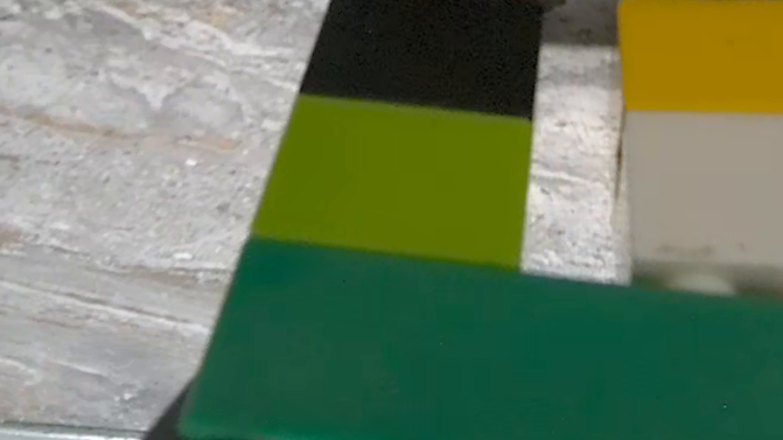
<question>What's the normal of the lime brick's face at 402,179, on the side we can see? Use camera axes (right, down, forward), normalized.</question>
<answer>(-0.08, -0.48, -0.87)</answer>
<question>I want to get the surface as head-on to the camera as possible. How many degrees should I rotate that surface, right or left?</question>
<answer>turn it right by 5 deg</answer>
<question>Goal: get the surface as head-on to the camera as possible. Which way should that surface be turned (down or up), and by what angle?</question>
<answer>turn it down by 32 deg</answer>
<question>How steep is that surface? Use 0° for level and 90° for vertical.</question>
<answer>89 deg</answer>
